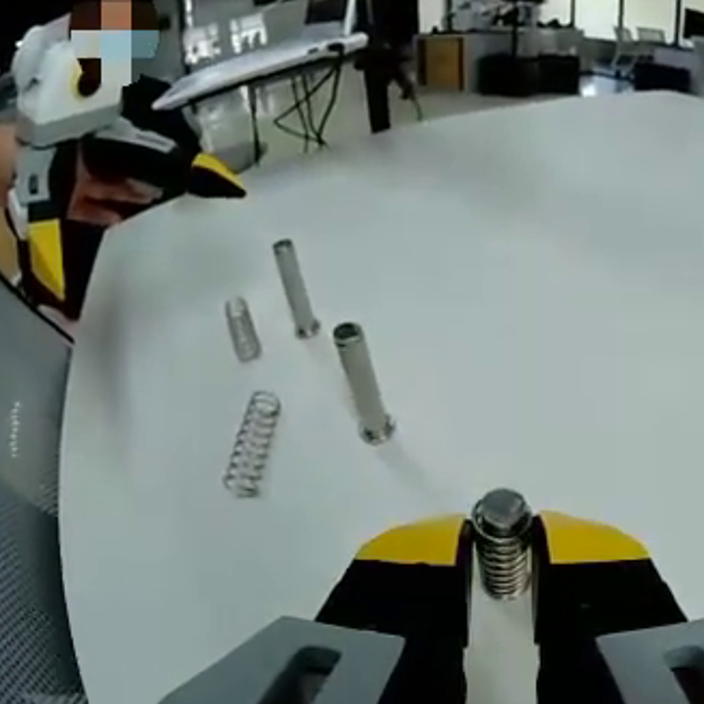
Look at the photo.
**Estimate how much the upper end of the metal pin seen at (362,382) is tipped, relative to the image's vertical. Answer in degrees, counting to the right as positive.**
-17

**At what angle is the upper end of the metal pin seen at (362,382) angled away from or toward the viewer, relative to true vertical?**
1 deg away

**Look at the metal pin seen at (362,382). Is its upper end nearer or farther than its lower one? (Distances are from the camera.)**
nearer

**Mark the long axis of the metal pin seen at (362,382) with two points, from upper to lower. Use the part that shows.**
(345,322) and (381,442)

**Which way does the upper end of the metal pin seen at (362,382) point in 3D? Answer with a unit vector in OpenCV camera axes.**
(-0.22, -0.75, -0.62)

